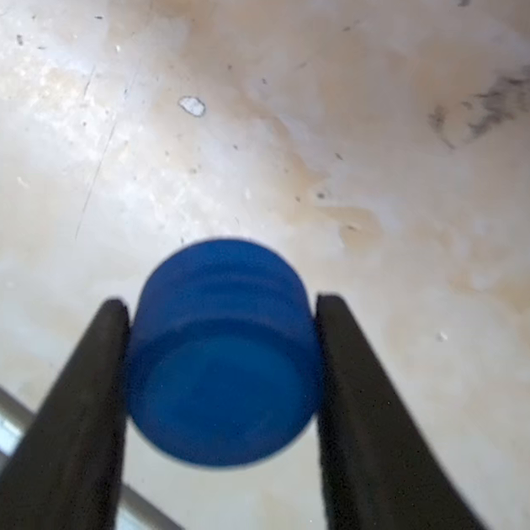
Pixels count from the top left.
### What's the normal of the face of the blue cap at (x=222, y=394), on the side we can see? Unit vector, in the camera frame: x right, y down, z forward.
(0.04, 0.59, -0.81)

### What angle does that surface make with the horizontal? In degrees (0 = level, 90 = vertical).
7°

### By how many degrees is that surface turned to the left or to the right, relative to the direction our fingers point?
to the left by 1°

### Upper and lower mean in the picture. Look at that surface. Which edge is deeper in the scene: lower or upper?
the lower edge

